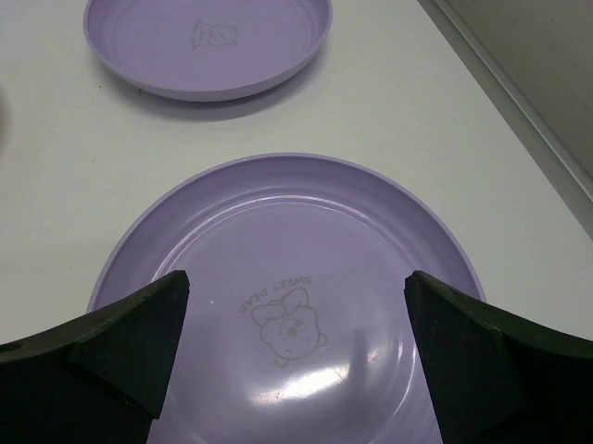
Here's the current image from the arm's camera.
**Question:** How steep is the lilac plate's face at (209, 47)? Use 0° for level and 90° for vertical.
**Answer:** 1°

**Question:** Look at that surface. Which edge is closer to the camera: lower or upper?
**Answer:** lower

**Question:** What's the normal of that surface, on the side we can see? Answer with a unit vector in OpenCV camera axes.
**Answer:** (0.02, -0.49, -0.87)

